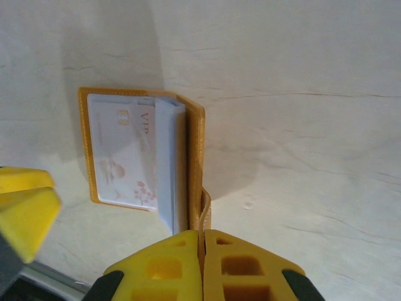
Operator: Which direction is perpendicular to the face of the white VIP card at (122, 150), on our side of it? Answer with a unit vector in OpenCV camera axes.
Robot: (-0.28, 0.29, -0.92)
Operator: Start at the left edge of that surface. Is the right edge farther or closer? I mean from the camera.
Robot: Closer.
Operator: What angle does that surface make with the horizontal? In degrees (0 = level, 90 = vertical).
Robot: 0°.
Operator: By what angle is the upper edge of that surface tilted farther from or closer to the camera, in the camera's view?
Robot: Closer by 20°.
